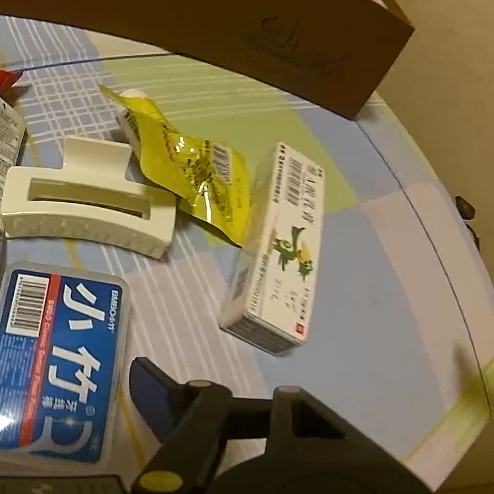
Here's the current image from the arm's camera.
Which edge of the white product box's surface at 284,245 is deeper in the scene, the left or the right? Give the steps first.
Normal (right, down, forward): [0.47, -0.45, -0.76]
Result: Right
